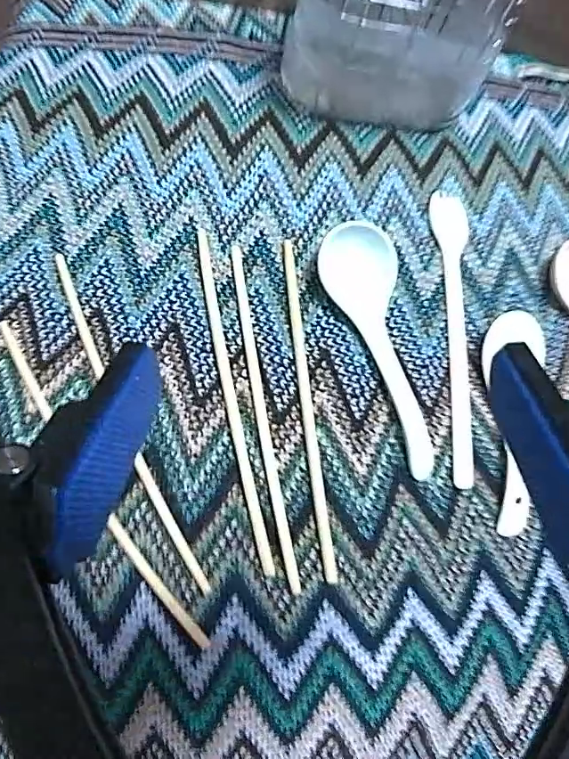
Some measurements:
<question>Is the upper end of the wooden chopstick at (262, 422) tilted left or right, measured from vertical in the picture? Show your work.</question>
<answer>Ends: upper (235, 245); lower (297, 596)
Result: left</answer>
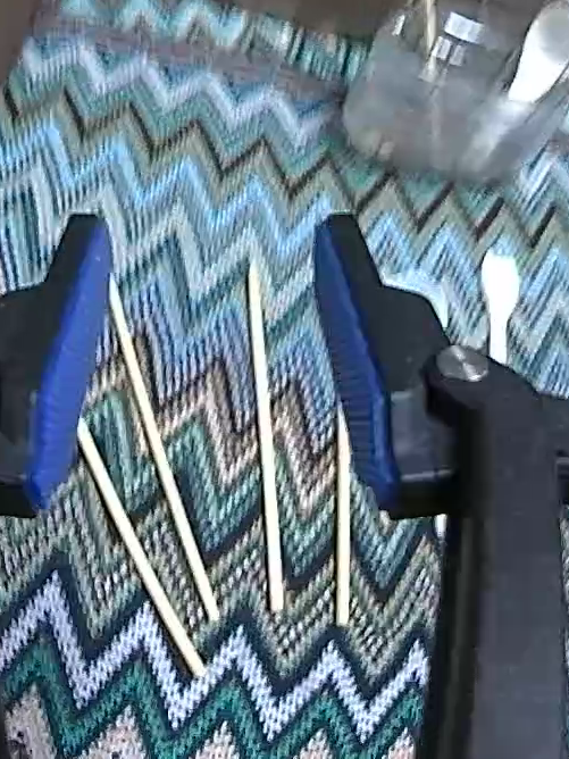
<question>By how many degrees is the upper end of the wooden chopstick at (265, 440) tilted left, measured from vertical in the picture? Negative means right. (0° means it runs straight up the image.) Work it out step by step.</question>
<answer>Ends: upper (251, 262); lower (278, 614)
Result: 4</answer>
